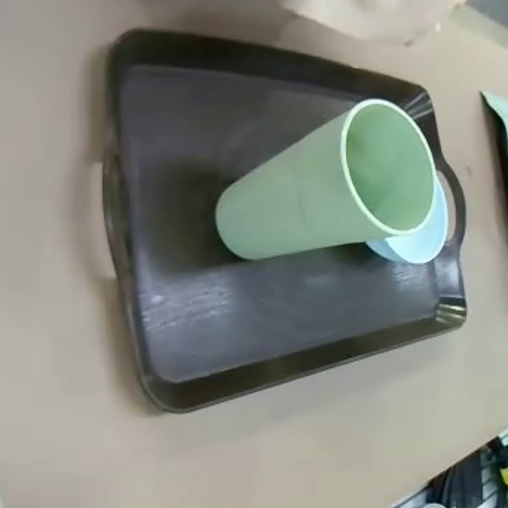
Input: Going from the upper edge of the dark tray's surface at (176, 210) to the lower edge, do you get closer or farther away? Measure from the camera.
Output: Closer.
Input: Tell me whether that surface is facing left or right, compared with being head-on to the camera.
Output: Right.
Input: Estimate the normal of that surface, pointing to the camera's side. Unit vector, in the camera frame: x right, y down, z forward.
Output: [0.56, -0.17, -0.81]
